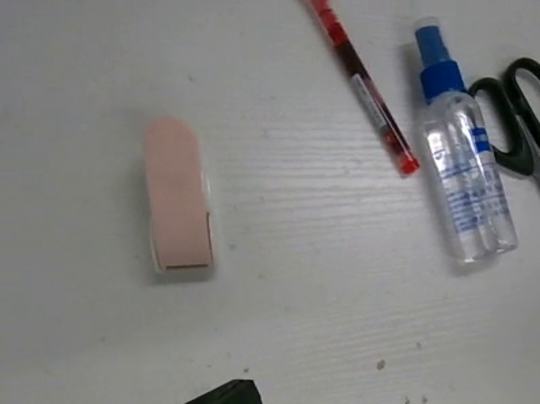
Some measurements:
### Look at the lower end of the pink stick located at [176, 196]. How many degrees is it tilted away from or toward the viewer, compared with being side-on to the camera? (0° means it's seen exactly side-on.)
Toward by 3°

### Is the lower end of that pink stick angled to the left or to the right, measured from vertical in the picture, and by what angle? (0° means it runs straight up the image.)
Right by 7°

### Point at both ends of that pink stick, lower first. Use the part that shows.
[185, 271] and [167, 116]

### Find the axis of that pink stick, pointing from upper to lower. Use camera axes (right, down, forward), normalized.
[0.05, 1.00, -0.03]

